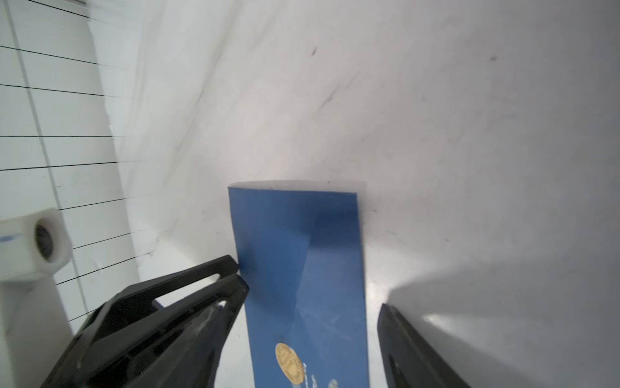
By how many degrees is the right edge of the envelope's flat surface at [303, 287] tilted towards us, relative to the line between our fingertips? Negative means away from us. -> 40
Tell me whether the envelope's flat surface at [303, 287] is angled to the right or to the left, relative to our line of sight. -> left
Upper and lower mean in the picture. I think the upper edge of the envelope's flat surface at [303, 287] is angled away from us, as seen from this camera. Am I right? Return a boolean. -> false
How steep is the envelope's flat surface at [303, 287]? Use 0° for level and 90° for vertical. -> 1 degree
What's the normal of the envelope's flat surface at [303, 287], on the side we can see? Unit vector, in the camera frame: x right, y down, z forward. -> (-0.62, 0.18, -0.76)
